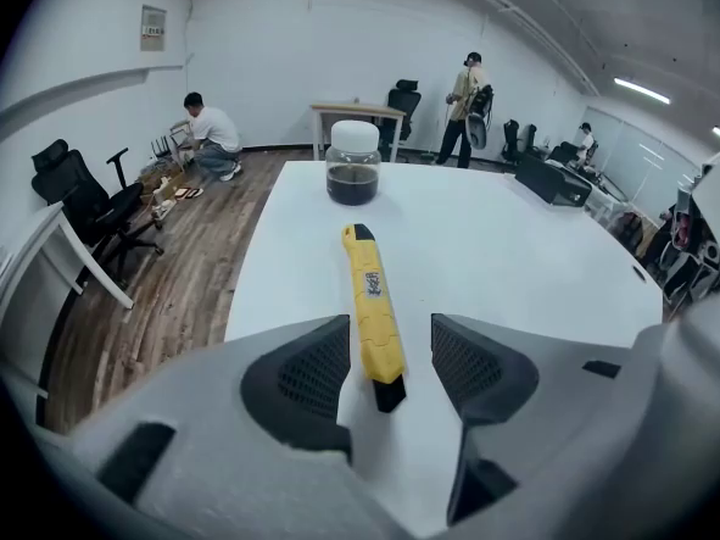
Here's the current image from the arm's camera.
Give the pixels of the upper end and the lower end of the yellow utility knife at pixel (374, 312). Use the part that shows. (359, 223) and (395, 410)
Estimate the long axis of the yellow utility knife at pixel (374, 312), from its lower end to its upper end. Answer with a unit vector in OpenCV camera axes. (-0.12, -0.83, 0.54)
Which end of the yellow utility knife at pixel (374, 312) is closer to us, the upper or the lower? the lower end
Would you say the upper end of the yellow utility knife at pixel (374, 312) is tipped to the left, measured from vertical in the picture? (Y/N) Y
